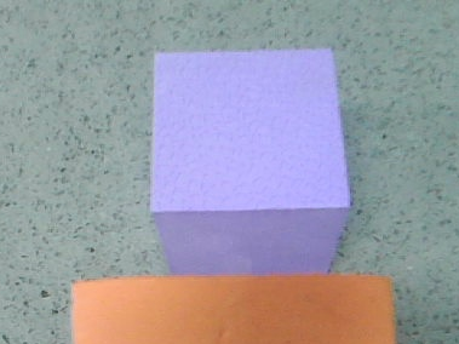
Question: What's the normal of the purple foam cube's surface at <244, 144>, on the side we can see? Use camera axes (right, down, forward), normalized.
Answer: (-0.04, -0.53, -0.85)

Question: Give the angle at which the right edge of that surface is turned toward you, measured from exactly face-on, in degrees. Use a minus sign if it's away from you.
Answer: 1

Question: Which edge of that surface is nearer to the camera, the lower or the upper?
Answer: the lower edge

